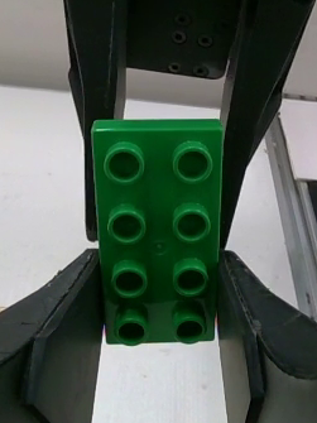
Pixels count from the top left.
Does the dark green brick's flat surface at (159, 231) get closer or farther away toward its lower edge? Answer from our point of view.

farther away

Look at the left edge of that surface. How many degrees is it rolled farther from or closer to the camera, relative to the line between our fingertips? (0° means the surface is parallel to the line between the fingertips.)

closer to the camera by 5 degrees

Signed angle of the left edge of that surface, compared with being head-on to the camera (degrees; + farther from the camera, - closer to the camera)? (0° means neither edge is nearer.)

-3

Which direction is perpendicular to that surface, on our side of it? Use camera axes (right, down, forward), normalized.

[0.05, 0.42, -0.91]

